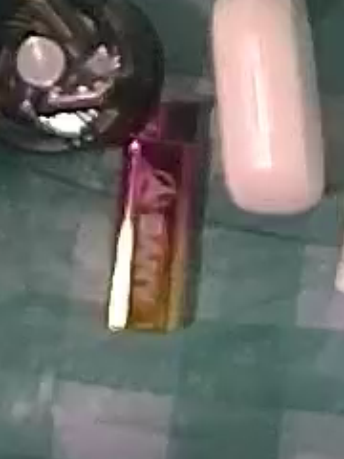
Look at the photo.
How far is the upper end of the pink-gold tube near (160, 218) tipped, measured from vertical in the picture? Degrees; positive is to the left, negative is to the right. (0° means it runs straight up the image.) -6
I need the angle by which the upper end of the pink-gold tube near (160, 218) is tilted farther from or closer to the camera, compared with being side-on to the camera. 5° closer.
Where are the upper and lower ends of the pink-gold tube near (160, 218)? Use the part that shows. (172, 102) and (148, 333)
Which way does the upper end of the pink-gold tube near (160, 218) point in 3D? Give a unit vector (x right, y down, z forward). [0.09, -0.99, -0.10]
